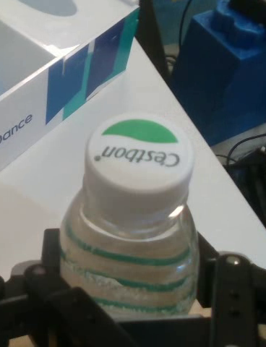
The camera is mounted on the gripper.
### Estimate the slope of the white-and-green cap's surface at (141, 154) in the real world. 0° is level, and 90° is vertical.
8 deg

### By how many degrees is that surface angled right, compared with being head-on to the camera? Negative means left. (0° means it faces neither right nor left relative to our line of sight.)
9

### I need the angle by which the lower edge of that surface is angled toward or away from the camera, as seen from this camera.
toward the camera by 43 deg

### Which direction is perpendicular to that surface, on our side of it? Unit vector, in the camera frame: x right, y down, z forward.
[0.10, -0.65, -0.76]

